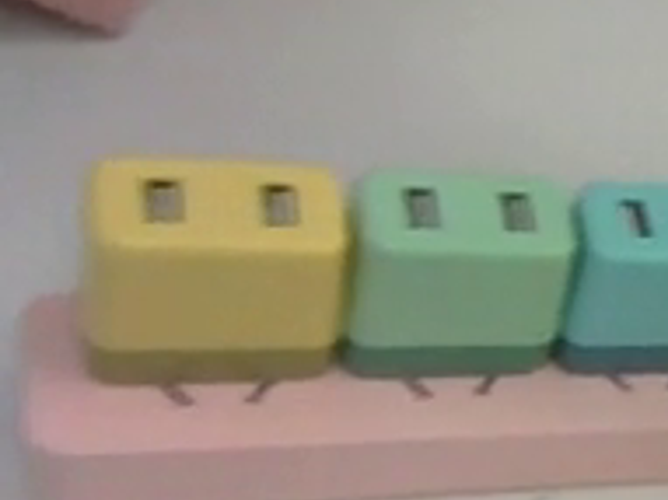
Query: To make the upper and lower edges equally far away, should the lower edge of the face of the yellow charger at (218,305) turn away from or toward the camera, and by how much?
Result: turn it toward the camera by 49°
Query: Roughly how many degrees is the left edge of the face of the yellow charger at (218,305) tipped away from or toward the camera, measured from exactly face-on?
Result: toward the camera by 2°
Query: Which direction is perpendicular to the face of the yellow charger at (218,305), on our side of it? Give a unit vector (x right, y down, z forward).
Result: x=0.04, y=0.73, z=-0.68
